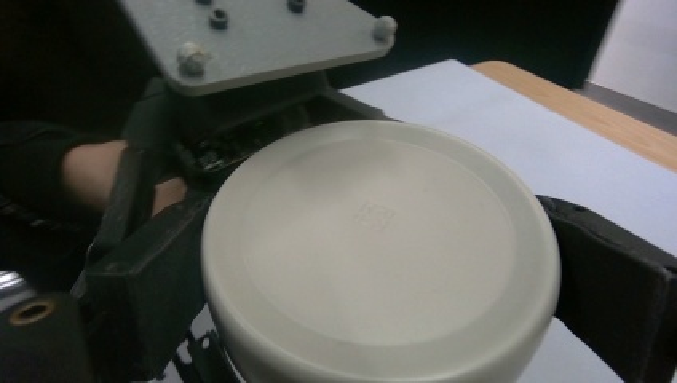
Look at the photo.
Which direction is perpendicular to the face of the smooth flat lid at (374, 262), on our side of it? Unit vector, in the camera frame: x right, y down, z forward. [0.02, -0.72, -0.70]
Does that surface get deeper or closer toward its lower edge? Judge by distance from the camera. Closer
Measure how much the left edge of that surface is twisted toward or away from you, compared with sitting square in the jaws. 1 degree toward me
